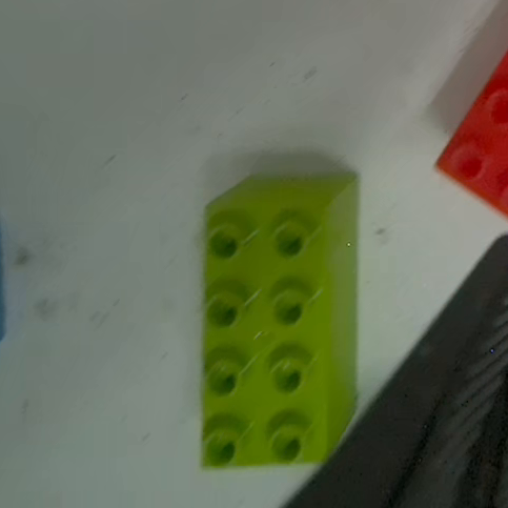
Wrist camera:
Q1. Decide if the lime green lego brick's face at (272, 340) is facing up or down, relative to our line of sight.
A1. Down

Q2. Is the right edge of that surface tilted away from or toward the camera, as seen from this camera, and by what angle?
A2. 26 degrees toward the camera

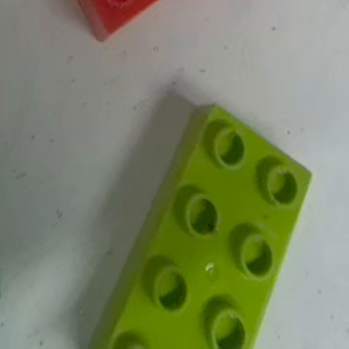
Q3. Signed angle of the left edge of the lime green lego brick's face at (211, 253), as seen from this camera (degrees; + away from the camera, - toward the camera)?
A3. -18

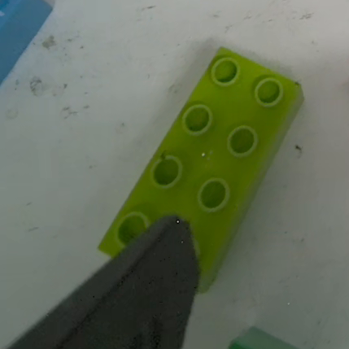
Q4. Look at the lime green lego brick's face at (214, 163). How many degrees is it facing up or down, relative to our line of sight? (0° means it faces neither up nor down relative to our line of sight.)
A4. 12 degrees up

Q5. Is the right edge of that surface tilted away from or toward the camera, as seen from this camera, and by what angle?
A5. 13 degrees toward the camera

